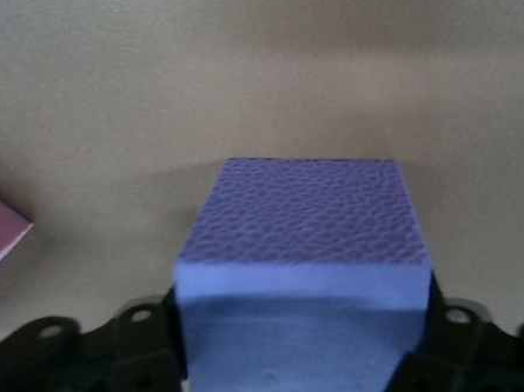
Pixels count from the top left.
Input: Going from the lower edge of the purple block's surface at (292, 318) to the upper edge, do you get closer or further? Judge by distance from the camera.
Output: Closer
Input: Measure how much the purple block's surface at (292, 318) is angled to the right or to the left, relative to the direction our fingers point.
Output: To the right by 1 degree
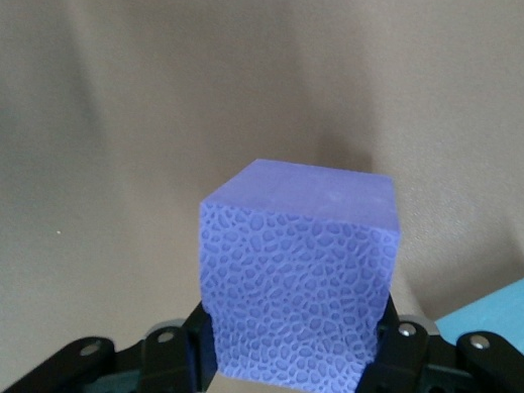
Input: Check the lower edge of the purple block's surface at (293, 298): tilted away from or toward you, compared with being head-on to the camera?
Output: Away from me
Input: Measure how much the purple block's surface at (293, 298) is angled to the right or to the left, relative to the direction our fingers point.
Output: To the left by 7 degrees
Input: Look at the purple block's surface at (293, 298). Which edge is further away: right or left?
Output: The left edge
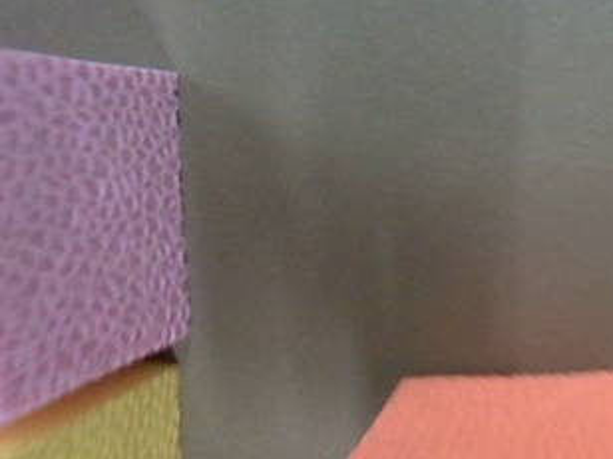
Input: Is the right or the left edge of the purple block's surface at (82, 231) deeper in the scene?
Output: The right edge
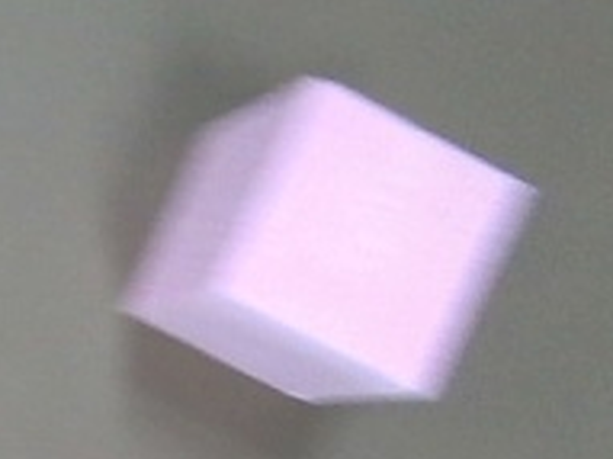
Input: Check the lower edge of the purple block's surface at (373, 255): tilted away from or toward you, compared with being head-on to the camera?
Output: Toward me
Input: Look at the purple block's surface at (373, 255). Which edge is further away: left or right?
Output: The right edge
